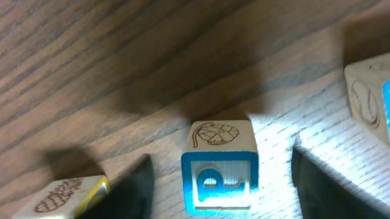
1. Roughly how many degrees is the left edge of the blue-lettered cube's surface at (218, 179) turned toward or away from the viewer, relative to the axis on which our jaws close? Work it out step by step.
Normal (right, down, forward): [-0.14, 0.36, -0.92]
Line between the fingertips: [0.99, 0.01, -0.10]
Result: 3° away from the viewer
